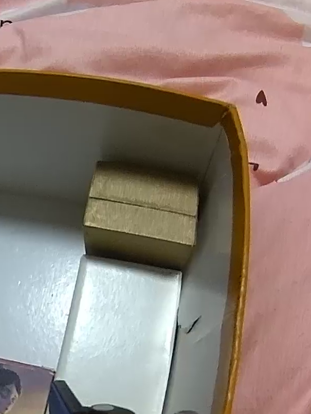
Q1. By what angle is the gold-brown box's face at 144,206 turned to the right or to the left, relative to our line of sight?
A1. To the right by 4 degrees.

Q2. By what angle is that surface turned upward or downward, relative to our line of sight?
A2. Upward by 30 degrees.

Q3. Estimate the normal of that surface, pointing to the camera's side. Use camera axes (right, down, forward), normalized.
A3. x=0.08, y=-0.50, z=-0.86

